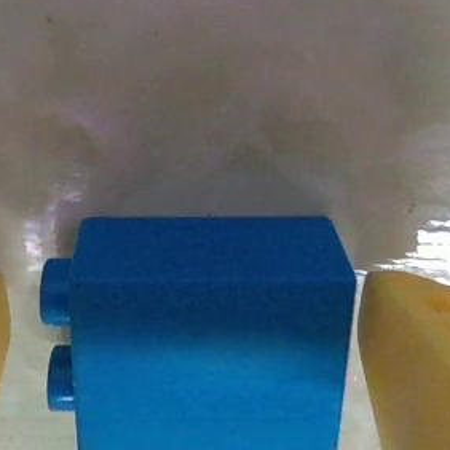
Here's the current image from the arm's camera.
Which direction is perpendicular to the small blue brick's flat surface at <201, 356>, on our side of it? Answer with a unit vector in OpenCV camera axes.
(0.07, 0.49, -0.87)
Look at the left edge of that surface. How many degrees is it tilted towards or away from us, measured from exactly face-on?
2° towards us
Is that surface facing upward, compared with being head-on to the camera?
No
